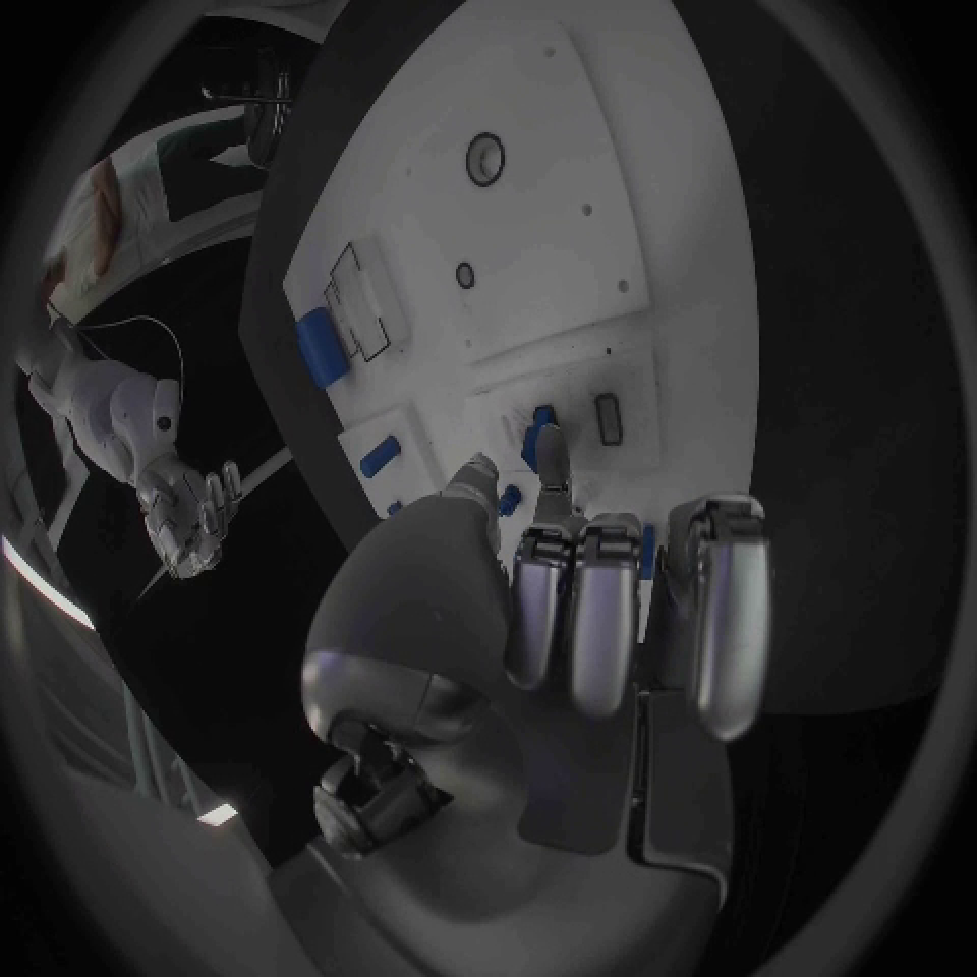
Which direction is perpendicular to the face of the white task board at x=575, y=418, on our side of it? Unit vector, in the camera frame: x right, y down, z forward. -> (-0.52, 0.59, -0.62)
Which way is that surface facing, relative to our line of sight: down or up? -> Down.
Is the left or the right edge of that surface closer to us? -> The right edge.
